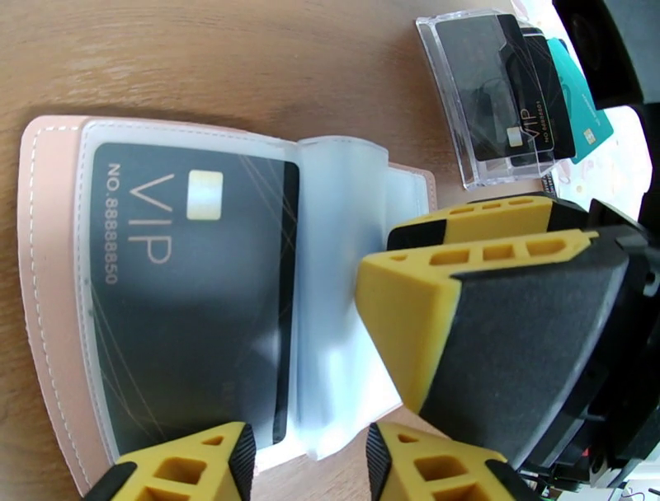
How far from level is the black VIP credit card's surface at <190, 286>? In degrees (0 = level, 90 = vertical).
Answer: 2 deg
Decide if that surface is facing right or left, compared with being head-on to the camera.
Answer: right
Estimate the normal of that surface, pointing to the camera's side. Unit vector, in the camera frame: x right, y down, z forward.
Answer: x=0.66, y=0.03, z=-0.75
